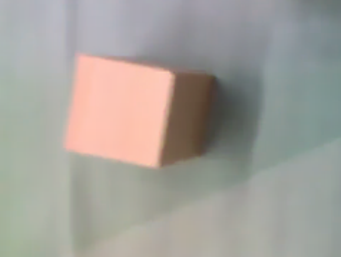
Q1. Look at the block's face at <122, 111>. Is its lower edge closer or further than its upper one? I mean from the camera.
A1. further

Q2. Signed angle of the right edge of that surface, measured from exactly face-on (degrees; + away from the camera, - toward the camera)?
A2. -28

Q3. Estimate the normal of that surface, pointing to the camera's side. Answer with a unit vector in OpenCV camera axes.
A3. x=-0.41, y=0.18, z=-0.90

